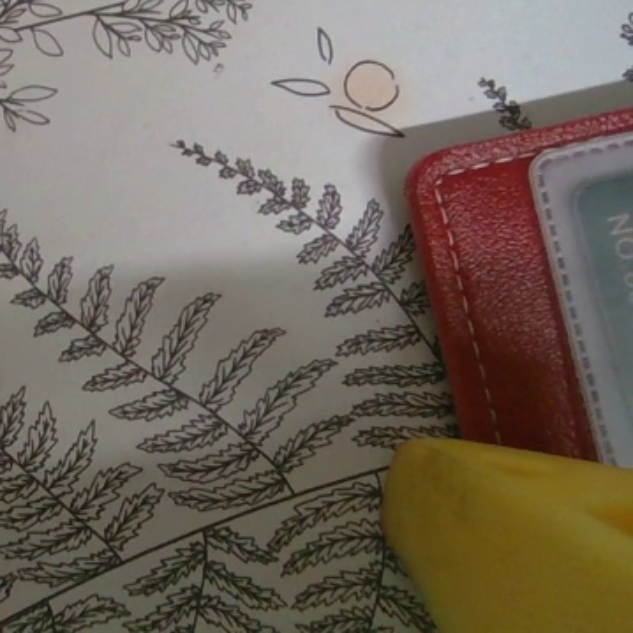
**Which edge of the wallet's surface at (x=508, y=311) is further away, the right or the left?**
the right edge

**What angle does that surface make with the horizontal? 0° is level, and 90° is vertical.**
2°

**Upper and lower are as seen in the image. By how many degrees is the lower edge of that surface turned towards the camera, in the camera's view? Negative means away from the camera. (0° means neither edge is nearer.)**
-6

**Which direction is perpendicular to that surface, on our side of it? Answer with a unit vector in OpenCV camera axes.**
(0.30, 0.11, -0.95)

